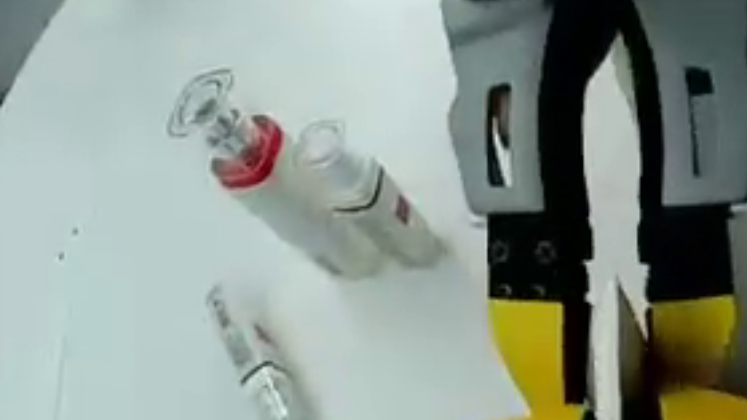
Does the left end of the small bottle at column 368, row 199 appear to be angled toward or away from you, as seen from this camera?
toward me
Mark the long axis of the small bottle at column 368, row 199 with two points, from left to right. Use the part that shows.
column 302, row 133 and column 436, row 262
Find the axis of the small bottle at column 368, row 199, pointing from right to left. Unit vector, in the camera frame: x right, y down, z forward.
(-0.55, -0.50, -0.67)
